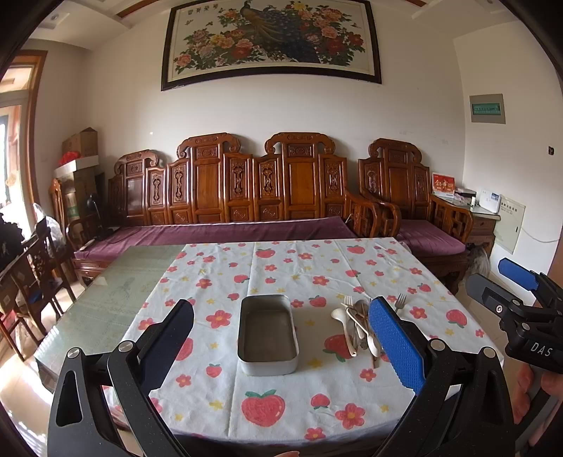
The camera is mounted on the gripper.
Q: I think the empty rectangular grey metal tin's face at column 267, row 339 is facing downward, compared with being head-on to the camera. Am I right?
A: No
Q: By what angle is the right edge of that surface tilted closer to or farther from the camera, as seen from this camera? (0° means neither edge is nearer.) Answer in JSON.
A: {"direction": "closer", "degrees": 4}
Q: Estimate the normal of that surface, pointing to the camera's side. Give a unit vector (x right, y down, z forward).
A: x=-0.01, y=-0.93, z=-0.37
